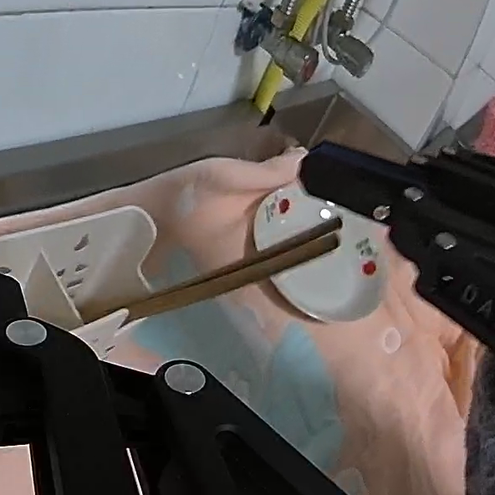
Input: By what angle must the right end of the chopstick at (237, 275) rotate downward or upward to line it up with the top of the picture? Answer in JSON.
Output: {"turn": "down", "degrees": 22}
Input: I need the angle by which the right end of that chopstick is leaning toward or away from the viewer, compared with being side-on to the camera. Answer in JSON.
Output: {"direction": "toward", "degrees": 26}
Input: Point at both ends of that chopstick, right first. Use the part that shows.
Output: (343, 227) and (126, 314)
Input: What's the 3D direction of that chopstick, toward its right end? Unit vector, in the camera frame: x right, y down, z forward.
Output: (0.86, -0.33, -0.39)
